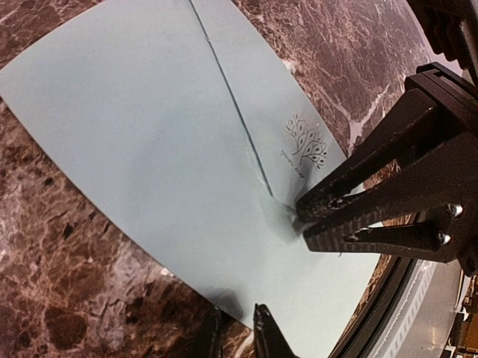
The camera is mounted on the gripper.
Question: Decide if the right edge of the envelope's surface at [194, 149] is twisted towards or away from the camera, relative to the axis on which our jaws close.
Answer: Away from the camera

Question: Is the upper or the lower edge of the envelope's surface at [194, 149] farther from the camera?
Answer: The upper edge

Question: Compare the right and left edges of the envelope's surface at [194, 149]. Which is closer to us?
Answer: The left edge

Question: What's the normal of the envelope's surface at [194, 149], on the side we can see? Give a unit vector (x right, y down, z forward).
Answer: [0.53, -0.08, -0.84]

